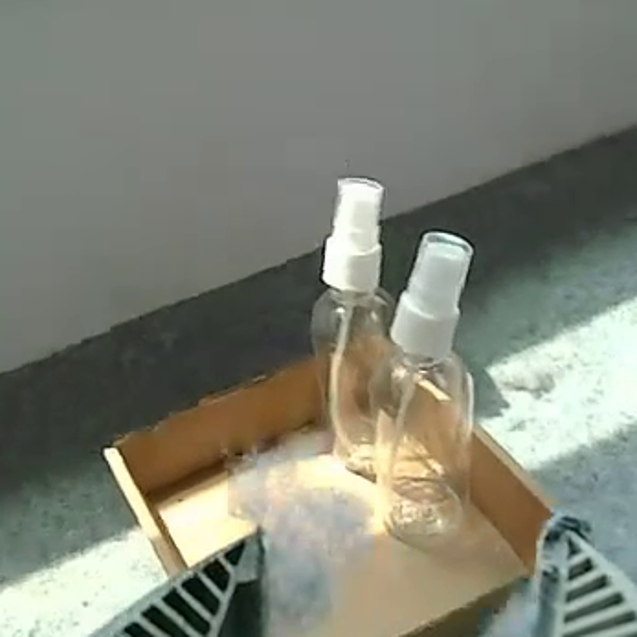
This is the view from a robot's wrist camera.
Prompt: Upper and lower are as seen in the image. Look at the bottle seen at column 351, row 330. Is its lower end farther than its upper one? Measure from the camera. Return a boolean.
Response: true

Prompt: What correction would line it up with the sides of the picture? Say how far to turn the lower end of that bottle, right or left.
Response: turn it right by 3 deg

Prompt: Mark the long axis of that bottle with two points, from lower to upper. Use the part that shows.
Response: column 344, row 475 and column 359, row 179

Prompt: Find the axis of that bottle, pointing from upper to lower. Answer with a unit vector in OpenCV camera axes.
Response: (-0.01, 0.83, 0.55)

